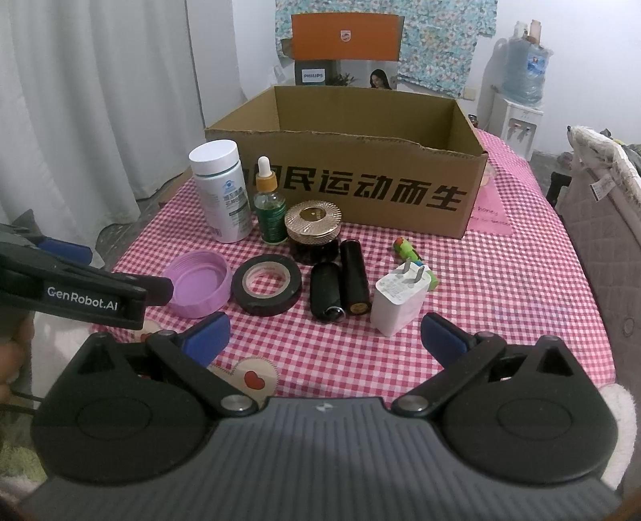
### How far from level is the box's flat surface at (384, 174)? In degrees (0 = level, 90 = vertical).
89°

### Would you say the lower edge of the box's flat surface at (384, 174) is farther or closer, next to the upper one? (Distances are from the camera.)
Farther

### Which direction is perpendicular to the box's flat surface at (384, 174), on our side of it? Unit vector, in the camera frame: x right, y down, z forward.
(-0.23, 0.72, -0.65)

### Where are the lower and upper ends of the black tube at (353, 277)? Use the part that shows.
(358, 315) and (348, 239)

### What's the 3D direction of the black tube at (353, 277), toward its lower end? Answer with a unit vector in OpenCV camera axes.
(0.03, 0.76, -0.65)

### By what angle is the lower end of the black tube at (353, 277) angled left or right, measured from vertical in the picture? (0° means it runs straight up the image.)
7° right

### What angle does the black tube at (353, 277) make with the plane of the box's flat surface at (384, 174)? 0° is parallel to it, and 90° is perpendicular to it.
74°

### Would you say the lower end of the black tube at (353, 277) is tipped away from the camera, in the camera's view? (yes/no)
No

